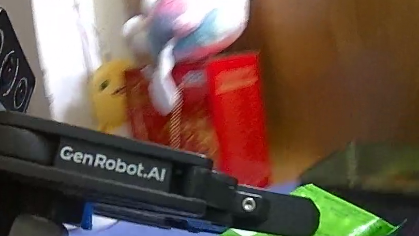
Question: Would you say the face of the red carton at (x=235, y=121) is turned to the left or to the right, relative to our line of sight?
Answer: Right

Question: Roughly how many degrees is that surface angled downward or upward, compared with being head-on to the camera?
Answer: 3 degrees down

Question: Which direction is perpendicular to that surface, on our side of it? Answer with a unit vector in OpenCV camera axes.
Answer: x=0.67, y=0.03, z=-0.74

